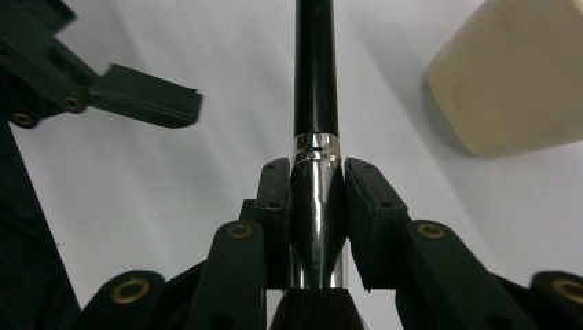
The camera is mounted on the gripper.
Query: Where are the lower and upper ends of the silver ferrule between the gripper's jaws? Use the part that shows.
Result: 317,288 and 317,133
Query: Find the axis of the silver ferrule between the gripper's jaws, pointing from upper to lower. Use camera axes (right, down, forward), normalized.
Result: [-0.02, 0.97, -0.25]
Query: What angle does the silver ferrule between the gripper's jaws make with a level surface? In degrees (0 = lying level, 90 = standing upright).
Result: 6 degrees
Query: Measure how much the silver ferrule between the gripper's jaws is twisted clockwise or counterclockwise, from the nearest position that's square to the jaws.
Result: clockwise by 1 degree
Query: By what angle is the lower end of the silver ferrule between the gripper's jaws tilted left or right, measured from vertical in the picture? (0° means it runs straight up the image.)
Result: 0 degrees
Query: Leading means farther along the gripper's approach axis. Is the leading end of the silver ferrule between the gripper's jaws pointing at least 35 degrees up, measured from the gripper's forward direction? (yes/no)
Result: yes
